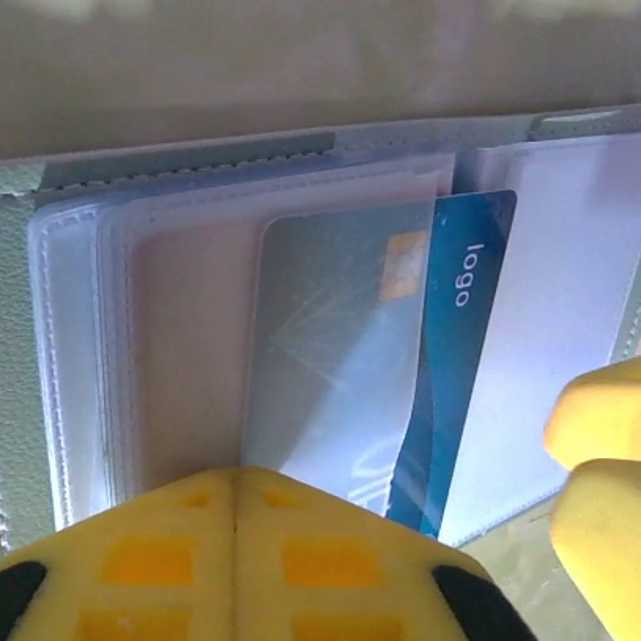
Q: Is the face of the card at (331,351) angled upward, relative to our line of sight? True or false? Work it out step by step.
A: Normal (right, down, forward): x=0.61, y=0.39, z=-0.69
Result: false
